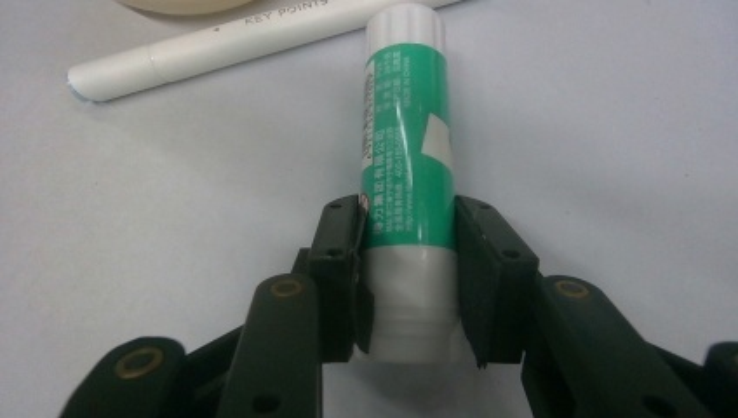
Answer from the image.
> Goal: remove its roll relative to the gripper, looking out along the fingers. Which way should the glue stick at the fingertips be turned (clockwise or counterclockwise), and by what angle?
turn it clockwise by 2 degrees
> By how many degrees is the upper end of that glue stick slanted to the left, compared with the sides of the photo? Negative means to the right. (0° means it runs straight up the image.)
3
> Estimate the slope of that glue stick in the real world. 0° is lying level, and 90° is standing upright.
8 degrees
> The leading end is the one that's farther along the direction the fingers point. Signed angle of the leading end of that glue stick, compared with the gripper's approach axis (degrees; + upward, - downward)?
65
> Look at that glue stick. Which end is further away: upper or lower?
the upper end
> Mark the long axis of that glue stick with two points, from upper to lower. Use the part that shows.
<400, 4> and <416, 361>
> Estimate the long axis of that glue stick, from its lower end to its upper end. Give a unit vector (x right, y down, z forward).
x=-0.03, y=-0.99, z=0.13
